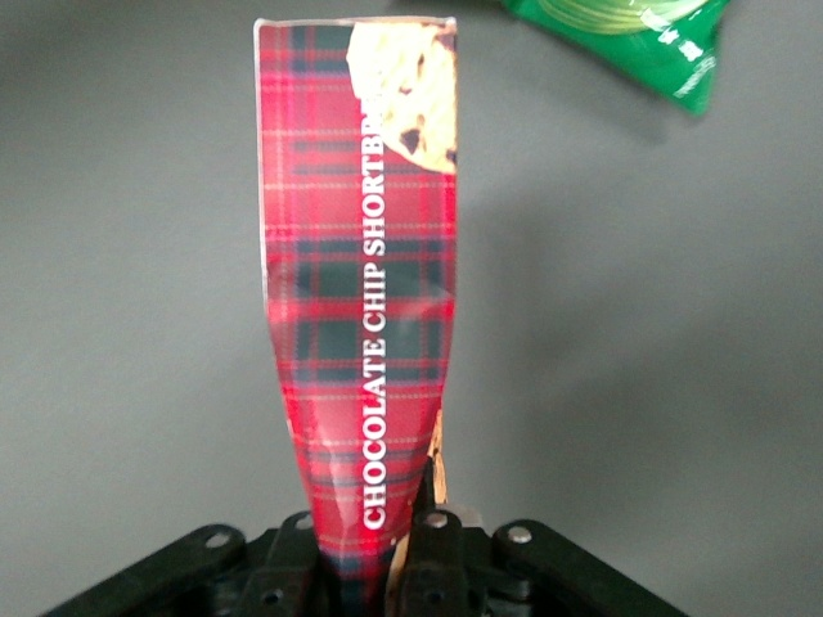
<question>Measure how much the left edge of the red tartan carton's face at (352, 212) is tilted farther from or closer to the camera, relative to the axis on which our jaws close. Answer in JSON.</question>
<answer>{"direction": "none", "degrees": 0}</answer>
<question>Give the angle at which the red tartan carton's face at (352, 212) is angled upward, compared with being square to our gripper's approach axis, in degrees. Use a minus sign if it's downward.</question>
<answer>7</answer>
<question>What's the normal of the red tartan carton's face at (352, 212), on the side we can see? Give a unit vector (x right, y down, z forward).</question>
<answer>x=-0.01, y=0.04, z=-1.00</answer>
